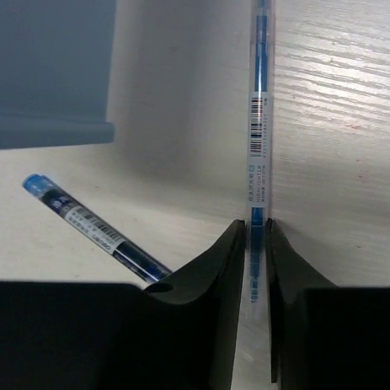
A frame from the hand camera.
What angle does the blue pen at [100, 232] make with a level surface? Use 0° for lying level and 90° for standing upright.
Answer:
0 deg
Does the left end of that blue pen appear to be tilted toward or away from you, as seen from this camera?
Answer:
away from me
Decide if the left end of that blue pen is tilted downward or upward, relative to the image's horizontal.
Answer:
upward
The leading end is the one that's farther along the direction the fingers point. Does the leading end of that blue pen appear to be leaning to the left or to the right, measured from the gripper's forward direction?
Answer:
to the left
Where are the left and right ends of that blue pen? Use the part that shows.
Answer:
[28, 177] and [163, 282]
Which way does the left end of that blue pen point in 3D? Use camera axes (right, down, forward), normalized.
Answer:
(-0.77, -0.59, 0.22)
